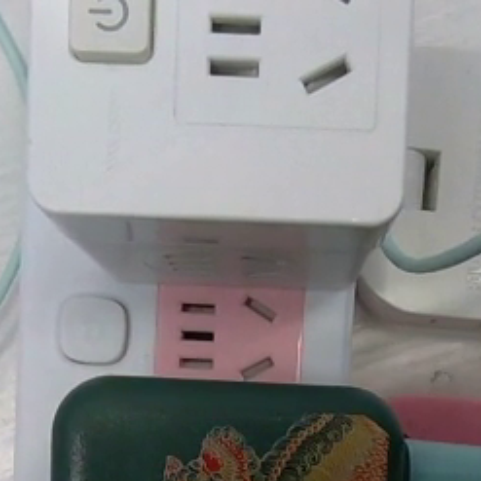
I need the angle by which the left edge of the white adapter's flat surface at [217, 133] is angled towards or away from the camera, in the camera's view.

Away from the camera by 3°.

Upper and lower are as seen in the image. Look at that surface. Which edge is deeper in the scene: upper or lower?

The upper edge.

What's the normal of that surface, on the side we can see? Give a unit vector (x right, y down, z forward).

(-0.02, -0.17, -0.99)

